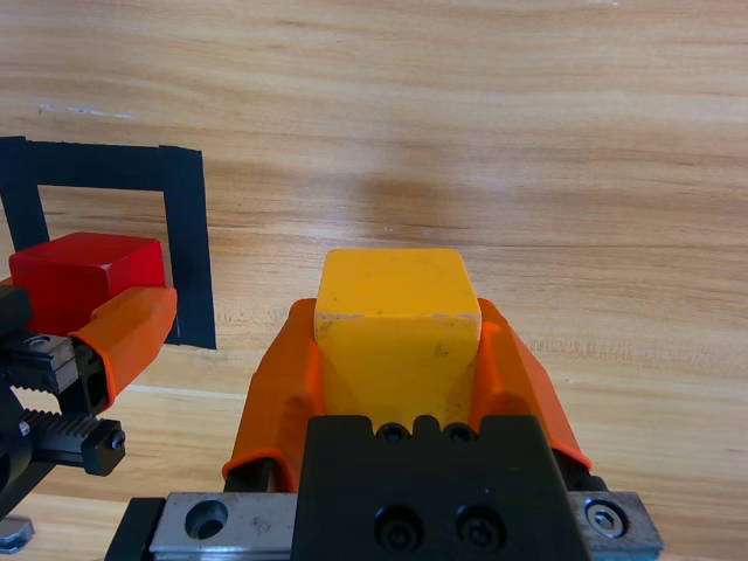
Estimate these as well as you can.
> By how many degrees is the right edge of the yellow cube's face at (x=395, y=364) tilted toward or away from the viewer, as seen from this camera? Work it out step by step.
Normal (right, down, forward): x=-0.05, y=0.38, z=-0.92
Result: 1° toward the viewer
